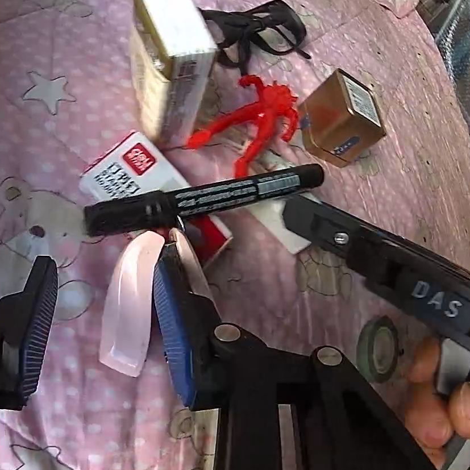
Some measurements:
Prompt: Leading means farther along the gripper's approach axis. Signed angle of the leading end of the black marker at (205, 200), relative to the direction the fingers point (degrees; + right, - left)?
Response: 74

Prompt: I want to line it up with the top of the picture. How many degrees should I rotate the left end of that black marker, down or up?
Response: turn it 12 deg up

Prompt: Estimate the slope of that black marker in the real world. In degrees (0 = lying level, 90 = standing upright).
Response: 4 deg

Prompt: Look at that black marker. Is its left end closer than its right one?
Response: yep

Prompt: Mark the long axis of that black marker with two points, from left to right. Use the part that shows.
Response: (84, 223) and (324, 173)

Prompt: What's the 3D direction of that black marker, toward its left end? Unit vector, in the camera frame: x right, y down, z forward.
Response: x=-0.80, y=0.21, z=-0.56

